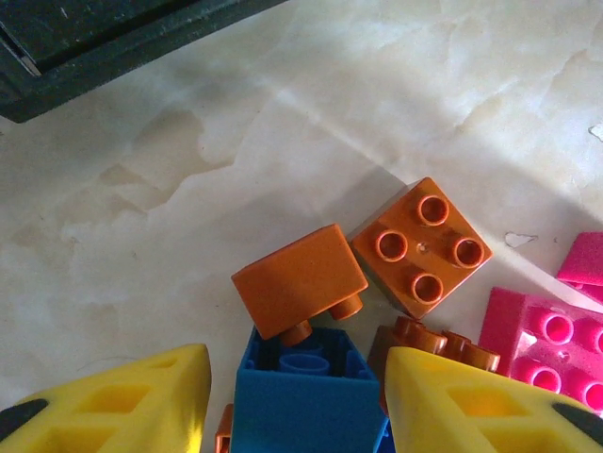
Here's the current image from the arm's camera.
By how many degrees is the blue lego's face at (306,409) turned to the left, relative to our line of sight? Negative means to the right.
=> -3
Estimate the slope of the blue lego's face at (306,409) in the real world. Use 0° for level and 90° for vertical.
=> 1 degree
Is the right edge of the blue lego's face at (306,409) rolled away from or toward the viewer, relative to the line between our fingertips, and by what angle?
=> 1 degree away from the viewer
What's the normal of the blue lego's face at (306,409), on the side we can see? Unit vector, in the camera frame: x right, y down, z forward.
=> x=0.03, y=-0.03, z=-1.00
